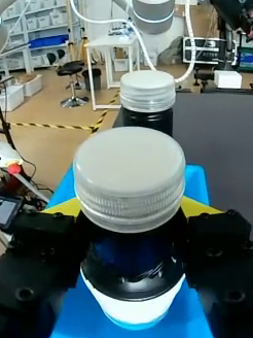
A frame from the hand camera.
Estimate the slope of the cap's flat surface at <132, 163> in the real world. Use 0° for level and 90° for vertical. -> 10 deg.
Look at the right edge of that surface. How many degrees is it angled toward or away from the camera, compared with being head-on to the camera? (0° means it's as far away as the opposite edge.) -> 1 deg toward.
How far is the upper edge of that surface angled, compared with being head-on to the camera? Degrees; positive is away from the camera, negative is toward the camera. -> 42
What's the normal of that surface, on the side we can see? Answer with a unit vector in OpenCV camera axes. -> (-0.03, -0.65, -0.76)
